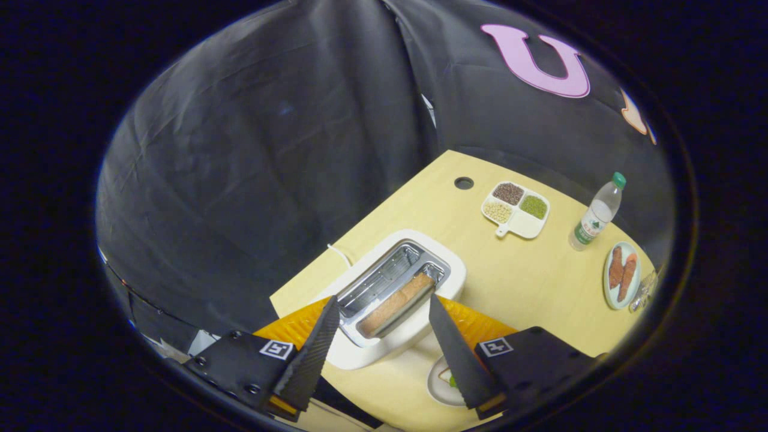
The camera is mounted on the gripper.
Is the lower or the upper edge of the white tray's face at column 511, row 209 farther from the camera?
upper
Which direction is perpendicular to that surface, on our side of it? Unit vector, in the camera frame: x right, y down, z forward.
x=-0.28, y=-0.63, z=-0.72
